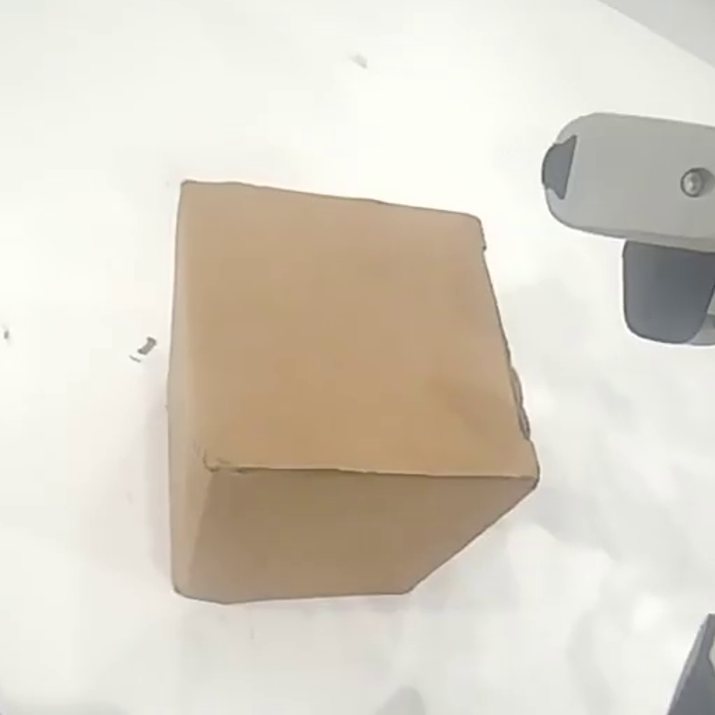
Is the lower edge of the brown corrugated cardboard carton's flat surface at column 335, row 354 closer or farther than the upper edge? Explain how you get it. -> Normal (right, down, forward): x=0.27, y=-0.59, z=-0.76
Result: closer
